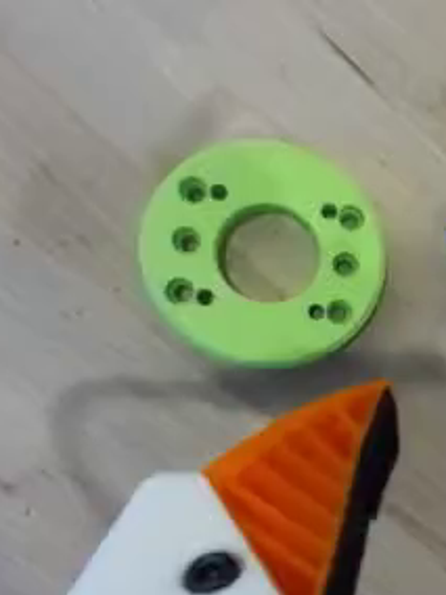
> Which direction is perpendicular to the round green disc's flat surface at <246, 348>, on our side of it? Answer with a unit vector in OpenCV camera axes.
(-0.09, -0.08, -0.99)
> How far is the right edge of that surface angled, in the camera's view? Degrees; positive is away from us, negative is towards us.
-4
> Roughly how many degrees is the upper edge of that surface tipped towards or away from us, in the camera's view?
1 deg away
